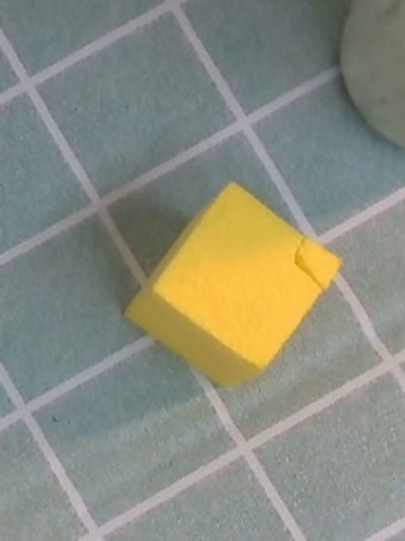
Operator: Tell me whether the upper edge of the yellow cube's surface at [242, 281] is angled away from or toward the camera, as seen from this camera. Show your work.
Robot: Normal (right, down, forward): (0.25, -0.21, -0.94)
Result: Away.
